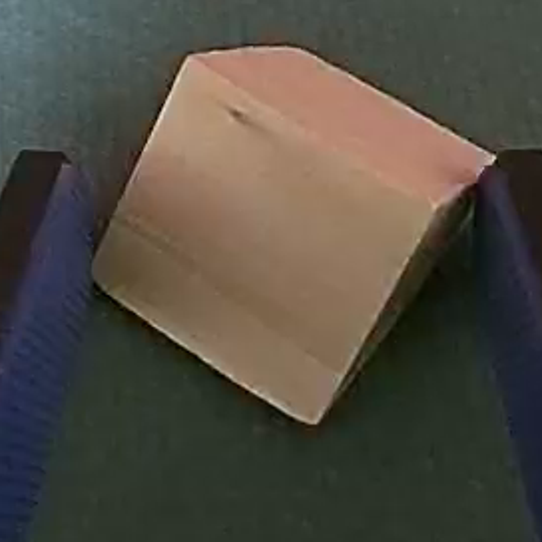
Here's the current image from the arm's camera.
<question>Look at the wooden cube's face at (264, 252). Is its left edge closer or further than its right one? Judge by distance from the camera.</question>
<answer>Further</answer>
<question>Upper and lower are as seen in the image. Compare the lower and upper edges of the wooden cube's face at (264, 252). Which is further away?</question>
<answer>The lower edge</answer>
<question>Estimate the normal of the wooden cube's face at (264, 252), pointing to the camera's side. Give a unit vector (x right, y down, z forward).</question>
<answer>(-0.37, 0.37, -0.85)</answer>
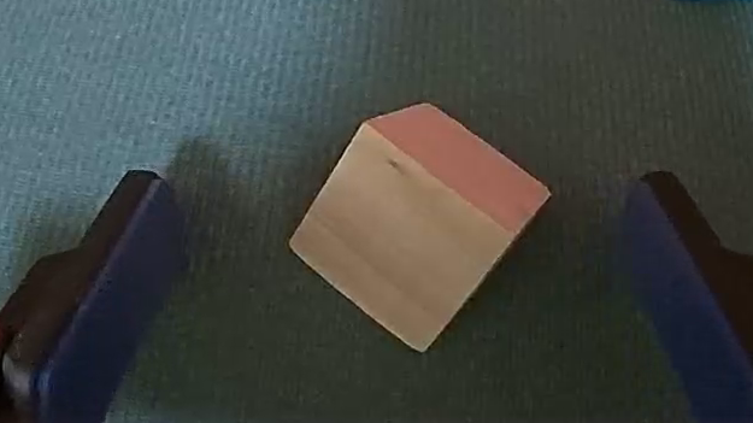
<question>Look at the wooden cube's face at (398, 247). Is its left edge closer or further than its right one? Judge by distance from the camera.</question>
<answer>Further</answer>
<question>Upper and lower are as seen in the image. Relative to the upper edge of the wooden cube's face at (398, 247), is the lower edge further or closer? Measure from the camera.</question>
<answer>Further</answer>
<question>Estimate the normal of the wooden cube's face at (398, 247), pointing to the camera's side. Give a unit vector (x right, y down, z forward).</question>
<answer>(-0.51, 0.35, -0.79)</answer>
